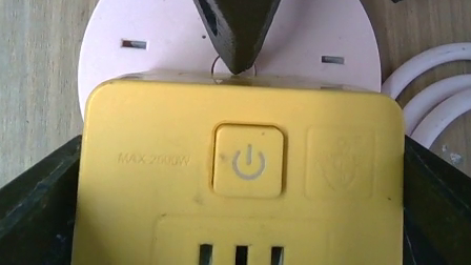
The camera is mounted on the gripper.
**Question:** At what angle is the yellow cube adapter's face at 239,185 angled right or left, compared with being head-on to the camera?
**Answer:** 1 deg right.

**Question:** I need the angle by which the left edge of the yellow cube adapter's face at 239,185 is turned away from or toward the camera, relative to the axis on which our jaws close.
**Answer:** 1 deg toward.

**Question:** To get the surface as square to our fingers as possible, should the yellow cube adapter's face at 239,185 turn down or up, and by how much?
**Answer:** Turn it 31 deg down.

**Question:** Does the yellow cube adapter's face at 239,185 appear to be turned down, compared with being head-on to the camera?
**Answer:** Yes.

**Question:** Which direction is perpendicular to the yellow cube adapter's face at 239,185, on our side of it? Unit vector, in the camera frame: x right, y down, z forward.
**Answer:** [0.01, 0.19, -0.98]

